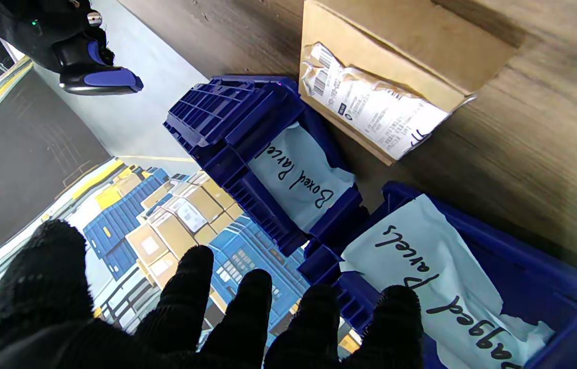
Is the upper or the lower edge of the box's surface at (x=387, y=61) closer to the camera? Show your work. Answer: Normal (right, down, forward): [-0.70, 0.69, -0.20]
Result: the upper edge
